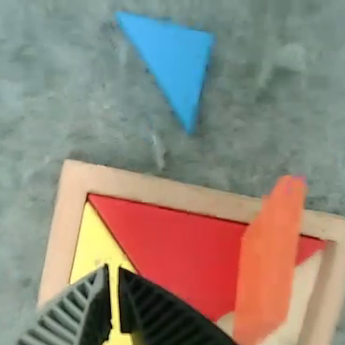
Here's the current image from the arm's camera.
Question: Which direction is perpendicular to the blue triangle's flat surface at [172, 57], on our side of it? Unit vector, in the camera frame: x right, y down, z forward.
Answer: x=0.14, y=0.02, z=-0.99

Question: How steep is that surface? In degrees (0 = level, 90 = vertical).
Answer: 4°

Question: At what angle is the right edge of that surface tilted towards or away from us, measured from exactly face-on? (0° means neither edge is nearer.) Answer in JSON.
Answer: {"direction": "away", "degrees": 8}

